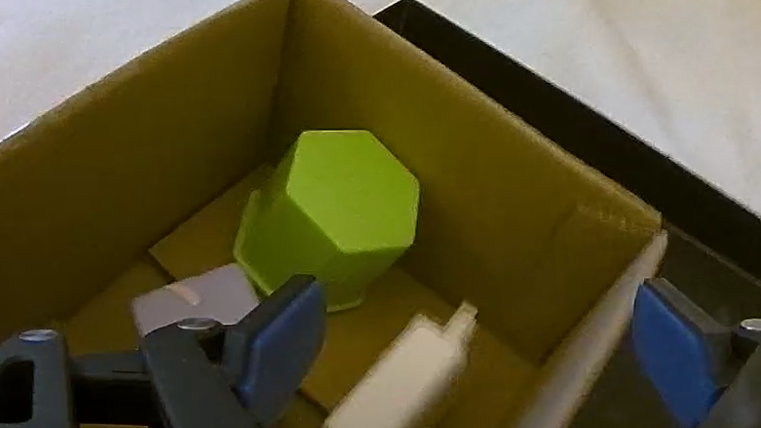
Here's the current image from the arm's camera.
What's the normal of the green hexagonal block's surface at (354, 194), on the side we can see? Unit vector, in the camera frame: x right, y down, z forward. [0.40, -0.48, -0.78]
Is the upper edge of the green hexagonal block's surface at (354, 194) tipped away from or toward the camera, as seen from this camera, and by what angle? Away by 32°
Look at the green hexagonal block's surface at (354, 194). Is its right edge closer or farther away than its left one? Farther away
